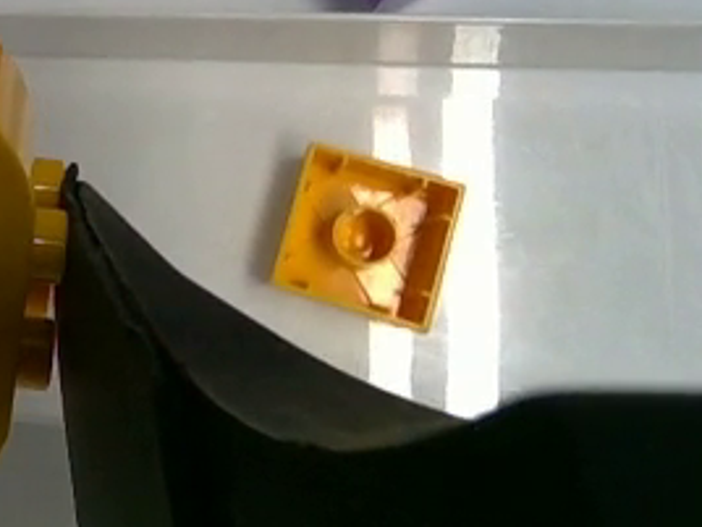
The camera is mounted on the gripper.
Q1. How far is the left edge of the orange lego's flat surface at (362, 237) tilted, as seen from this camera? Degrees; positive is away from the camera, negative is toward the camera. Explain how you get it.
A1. Normal (right, down, forward): (0.05, -0.15, -0.99)
Result: -4

